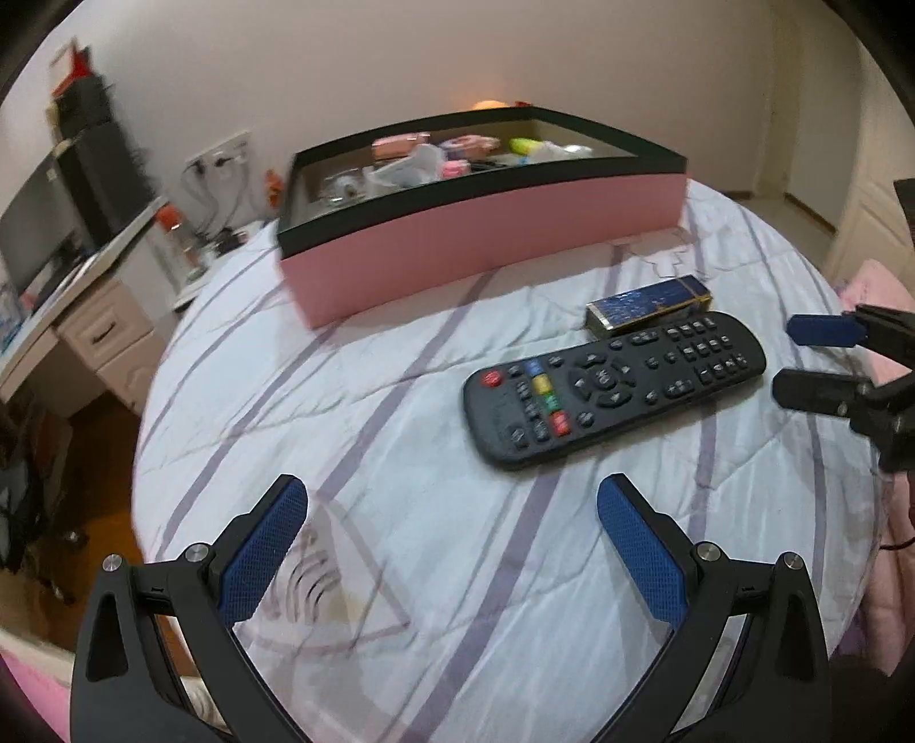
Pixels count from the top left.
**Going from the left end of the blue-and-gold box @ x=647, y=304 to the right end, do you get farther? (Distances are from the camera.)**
Yes.

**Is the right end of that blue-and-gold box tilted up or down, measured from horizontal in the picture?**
Up.

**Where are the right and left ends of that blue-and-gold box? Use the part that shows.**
x=708, y=284 and x=585, y=325

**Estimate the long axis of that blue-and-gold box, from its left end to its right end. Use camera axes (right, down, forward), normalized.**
[0.94, -0.32, 0.12]

